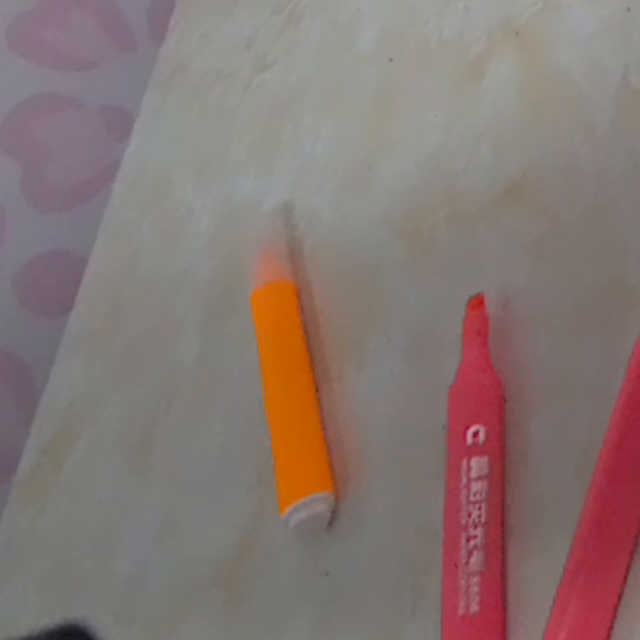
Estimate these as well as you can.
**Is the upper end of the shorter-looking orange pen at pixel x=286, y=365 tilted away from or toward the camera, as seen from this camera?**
away

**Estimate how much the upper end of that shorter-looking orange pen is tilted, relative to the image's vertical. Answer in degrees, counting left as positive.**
8

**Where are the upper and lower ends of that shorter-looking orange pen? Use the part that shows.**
x=265, y=209 and x=310, y=531

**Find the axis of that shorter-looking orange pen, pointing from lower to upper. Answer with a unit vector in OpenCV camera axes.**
(-0.18, -0.67, 0.72)

